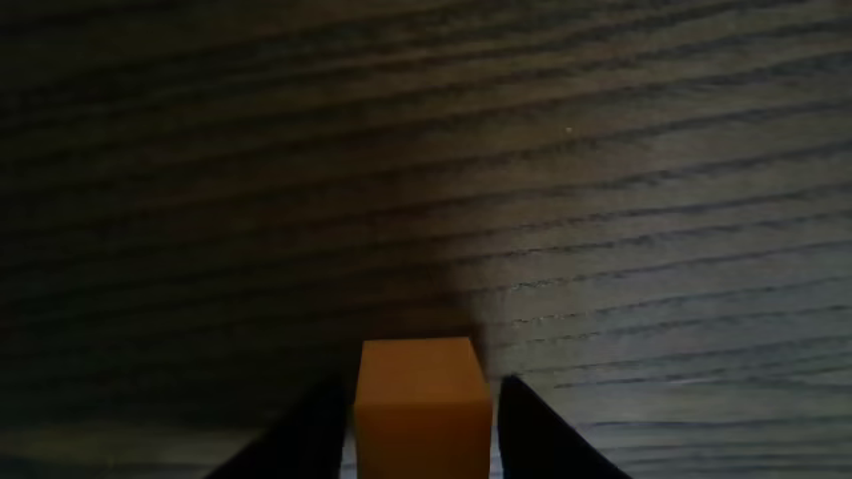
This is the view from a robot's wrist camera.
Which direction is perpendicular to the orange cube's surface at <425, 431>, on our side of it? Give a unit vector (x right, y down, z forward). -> x=0.10, y=0.11, z=-0.99
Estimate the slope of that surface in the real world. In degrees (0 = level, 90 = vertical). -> 5°
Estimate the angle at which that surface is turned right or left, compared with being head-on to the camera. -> right by 6°
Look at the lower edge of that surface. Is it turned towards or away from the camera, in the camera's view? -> away
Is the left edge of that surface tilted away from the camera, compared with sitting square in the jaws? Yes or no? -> no
